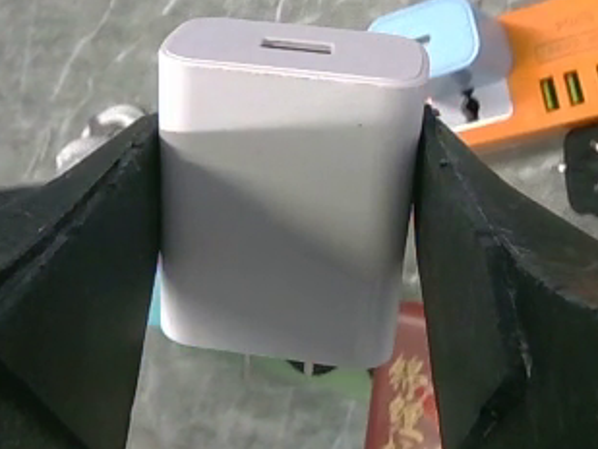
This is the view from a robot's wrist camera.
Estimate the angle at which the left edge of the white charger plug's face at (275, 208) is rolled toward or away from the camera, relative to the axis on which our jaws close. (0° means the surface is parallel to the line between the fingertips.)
5° away
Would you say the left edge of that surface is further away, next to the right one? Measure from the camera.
yes
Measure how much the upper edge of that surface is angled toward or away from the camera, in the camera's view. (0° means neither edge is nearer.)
30° toward
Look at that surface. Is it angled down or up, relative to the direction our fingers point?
up
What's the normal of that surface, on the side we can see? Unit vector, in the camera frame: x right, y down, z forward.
[-0.12, 0.51, -0.85]
